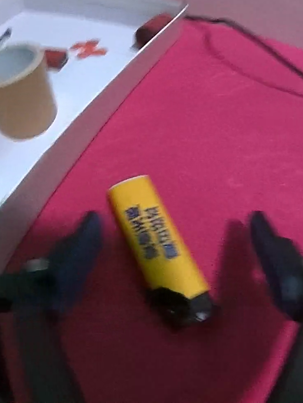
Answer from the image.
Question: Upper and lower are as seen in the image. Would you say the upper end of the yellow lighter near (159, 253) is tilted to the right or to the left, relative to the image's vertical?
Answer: left

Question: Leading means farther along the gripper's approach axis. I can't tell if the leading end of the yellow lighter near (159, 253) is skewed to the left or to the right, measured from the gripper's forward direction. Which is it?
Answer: left

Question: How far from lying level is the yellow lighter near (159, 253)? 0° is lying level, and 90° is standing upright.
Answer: 3 deg

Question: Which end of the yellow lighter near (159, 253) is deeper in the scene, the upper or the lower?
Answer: the upper end

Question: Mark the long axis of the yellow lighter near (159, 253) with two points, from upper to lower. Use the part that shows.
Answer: (126, 179) and (196, 324)

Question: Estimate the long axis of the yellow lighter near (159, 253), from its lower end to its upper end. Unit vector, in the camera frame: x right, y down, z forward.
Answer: (-0.39, -0.84, 0.37)

